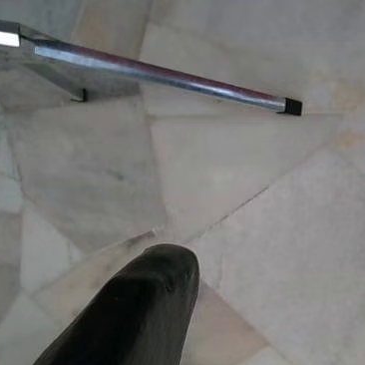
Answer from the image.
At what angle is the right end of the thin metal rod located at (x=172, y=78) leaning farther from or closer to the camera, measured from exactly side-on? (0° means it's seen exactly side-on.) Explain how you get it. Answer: Ends: right (x=289, y=106); left (x=27, y=43)
Axis, left to right (right, down, forward): x=0.88, y=0.03, z=0.48
Result: 29 deg farther
